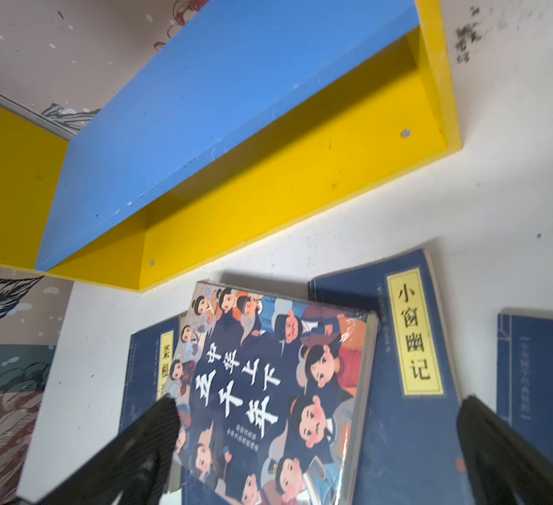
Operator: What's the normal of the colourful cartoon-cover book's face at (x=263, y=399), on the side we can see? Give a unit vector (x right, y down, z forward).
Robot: (-0.61, -0.30, -0.73)
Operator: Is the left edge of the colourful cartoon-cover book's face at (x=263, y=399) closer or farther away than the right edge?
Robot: farther away
